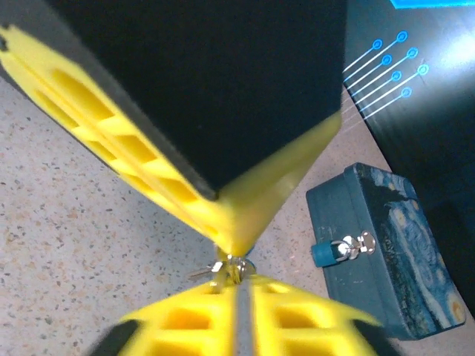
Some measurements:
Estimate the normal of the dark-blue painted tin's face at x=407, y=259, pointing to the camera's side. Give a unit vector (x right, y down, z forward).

[0.56, -0.42, -0.72]

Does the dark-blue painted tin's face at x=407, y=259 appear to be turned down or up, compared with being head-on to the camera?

Up.

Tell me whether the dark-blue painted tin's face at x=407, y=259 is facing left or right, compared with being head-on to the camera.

Right.

